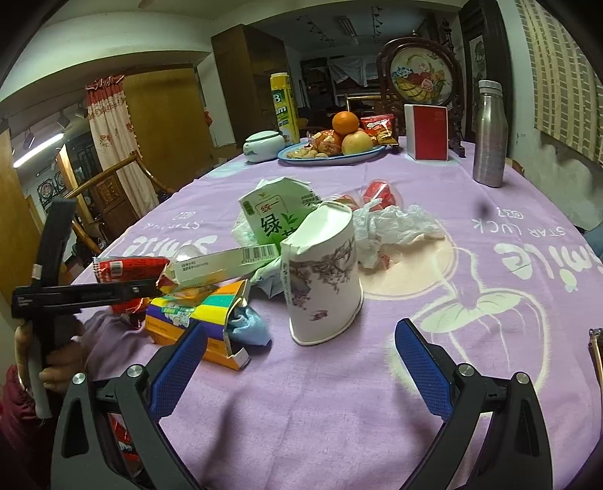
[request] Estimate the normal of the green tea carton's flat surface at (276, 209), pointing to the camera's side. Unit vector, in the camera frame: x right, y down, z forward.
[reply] [-0.20, 0.42, -0.89]
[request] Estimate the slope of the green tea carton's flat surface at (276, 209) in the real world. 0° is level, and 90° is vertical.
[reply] 80 deg
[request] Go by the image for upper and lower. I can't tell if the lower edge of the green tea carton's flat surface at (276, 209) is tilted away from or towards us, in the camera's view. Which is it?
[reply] Away
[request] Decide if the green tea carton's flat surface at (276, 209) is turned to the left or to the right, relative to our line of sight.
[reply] Left
